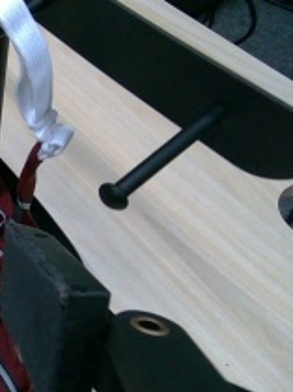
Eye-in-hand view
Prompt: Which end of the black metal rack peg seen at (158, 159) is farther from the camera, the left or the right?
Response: right

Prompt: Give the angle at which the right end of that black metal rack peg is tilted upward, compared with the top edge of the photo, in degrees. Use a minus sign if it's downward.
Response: 39

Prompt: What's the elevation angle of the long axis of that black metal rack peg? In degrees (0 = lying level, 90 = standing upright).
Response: 2°

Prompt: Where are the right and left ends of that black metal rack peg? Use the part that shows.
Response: (222, 109) and (104, 203)

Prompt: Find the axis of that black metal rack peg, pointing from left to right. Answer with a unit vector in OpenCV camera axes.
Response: (0.59, -0.56, 0.58)

